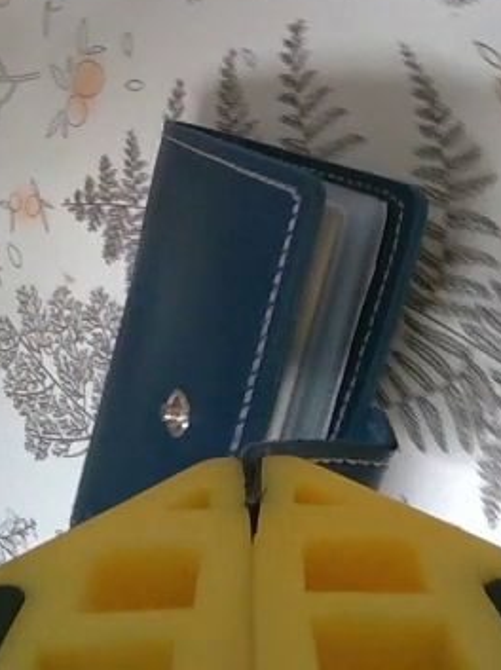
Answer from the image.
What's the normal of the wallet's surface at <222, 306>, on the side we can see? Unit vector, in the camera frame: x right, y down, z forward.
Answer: (-0.84, -0.02, -0.55)
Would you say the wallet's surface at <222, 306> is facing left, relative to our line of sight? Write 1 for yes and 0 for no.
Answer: 1
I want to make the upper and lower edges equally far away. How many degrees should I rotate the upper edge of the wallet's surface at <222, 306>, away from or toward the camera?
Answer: Turn it 5 degrees toward the camera
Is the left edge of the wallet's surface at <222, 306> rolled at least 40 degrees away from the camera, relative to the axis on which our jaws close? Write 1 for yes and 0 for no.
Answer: 1
